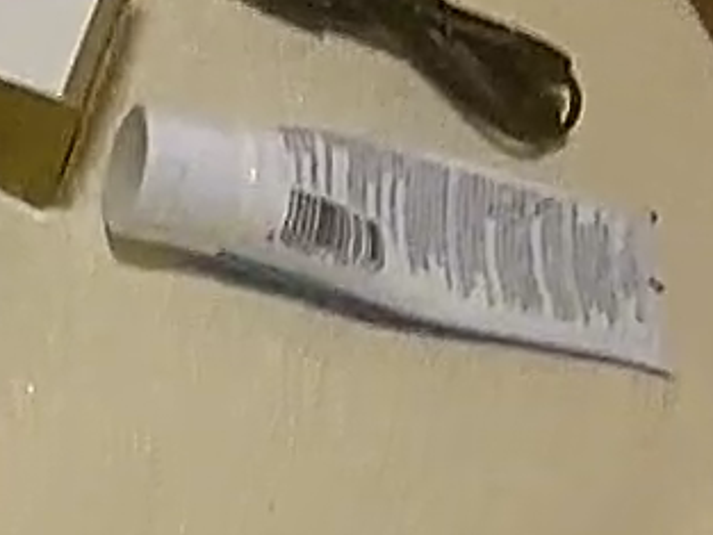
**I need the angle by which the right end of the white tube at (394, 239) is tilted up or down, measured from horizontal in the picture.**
Down by 14°.

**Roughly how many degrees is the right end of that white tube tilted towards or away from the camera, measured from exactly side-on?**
Away from the camera by 32°.

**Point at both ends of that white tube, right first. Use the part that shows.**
(683, 313) and (103, 168)

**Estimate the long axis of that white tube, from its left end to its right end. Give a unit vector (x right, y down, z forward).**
[0.85, 0.20, 0.50]

